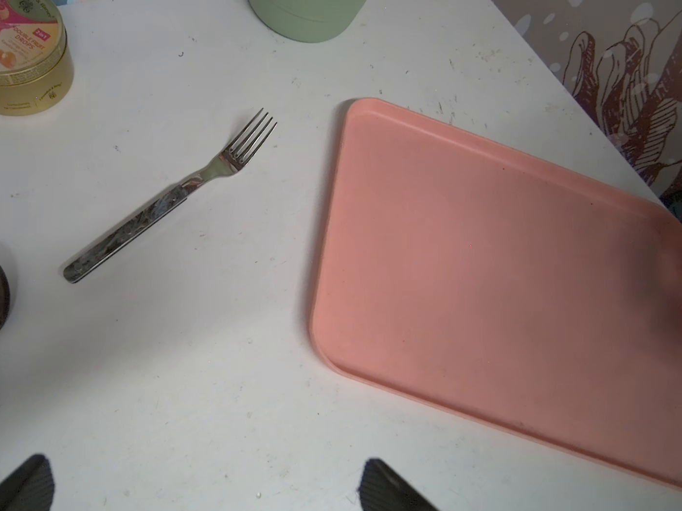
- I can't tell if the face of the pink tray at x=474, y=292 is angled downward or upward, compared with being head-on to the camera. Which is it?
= up
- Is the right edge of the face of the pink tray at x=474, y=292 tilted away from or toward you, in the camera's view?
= away
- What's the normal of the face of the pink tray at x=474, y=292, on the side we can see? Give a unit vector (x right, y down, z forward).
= x=0.48, y=-0.39, z=-0.78
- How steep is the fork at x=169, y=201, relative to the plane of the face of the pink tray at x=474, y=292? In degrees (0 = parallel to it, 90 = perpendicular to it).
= 2 degrees
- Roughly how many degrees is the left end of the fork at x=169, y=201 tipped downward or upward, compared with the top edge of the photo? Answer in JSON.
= {"direction": "down", "degrees": 36}
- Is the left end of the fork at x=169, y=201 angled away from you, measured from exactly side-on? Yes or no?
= no
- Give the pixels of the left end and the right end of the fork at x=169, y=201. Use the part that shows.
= x=64, y=277 and x=276, y=124
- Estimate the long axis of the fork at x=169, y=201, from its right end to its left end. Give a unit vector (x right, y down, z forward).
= x=-0.52, y=0.56, z=-0.65
